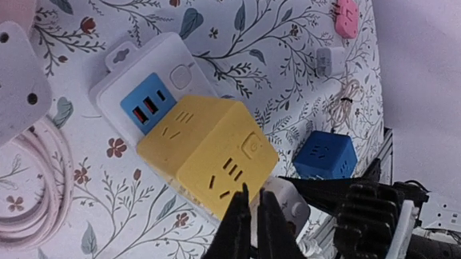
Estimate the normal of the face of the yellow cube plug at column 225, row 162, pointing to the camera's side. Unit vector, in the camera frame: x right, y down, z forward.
x=0.62, y=0.15, z=-0.77

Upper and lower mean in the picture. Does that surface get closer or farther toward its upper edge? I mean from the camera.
closer

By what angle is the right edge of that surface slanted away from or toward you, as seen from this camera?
away by 39°

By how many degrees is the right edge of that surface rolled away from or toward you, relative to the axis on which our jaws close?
away by 43°

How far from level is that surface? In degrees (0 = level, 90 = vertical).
2°

